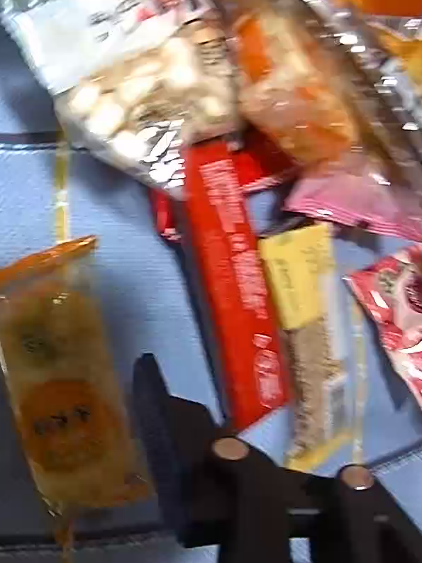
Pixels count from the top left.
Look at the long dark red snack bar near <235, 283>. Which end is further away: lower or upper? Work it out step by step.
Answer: Ends: lower <261, 426>; upper <197, 143>
Axis, upper to lower (right, down, forward): (0.24, 0.95, 0.19)
Result: The lower end
